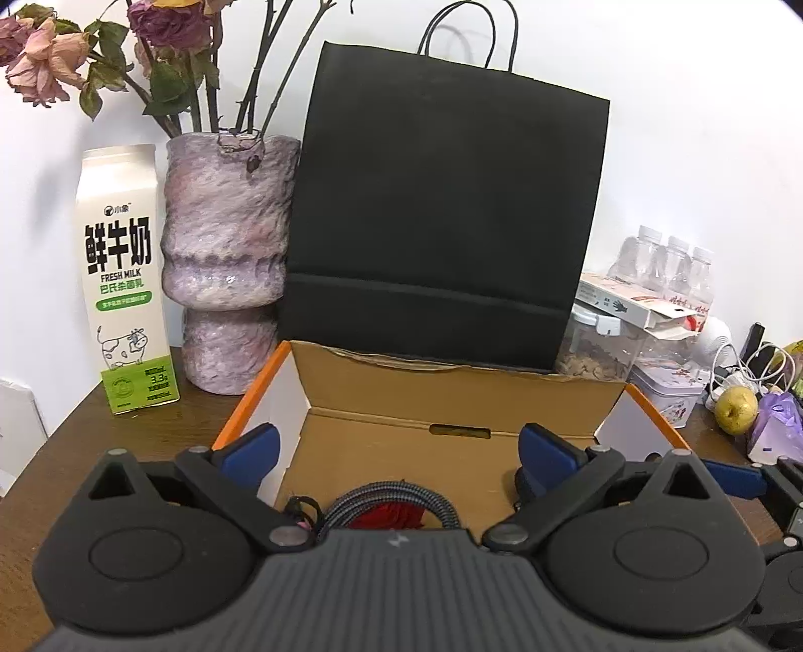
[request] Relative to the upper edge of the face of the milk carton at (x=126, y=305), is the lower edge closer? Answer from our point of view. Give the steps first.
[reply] Normal (right, down, forward): (0.64, 0.36, -0.68)
Result: No
